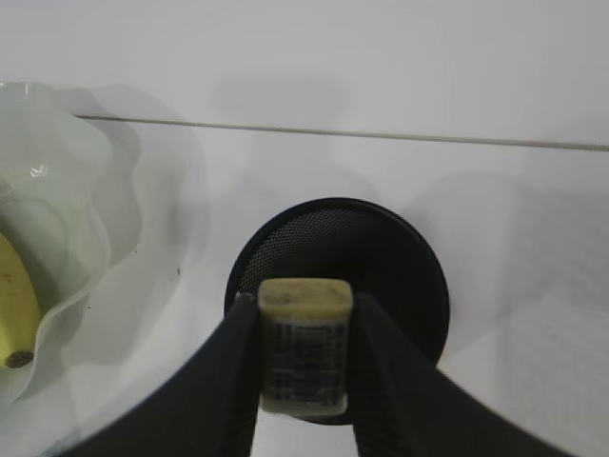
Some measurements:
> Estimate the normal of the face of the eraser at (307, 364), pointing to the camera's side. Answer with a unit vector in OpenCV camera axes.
[-0.02, 0.30, -0.95]
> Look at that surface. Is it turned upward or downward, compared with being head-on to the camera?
Down
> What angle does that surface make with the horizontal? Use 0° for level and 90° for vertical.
38 degrees
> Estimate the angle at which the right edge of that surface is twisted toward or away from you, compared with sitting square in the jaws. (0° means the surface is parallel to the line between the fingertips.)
3 degrees toward
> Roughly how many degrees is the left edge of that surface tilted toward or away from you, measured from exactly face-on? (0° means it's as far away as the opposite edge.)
1 degree away
